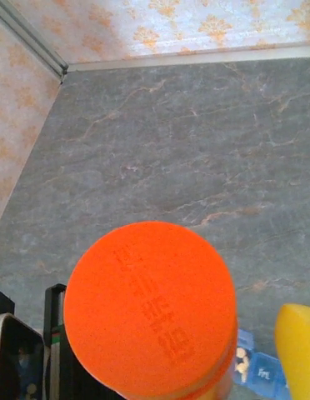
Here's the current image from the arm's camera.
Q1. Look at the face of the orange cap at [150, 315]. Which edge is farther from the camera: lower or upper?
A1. The upper edge

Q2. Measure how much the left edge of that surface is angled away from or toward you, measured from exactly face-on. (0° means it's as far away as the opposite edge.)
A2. Away from me by 7°

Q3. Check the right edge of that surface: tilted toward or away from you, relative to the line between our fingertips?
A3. Toward me

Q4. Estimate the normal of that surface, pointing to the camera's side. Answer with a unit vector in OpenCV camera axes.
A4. (-0.10, -0.58, -0.81)

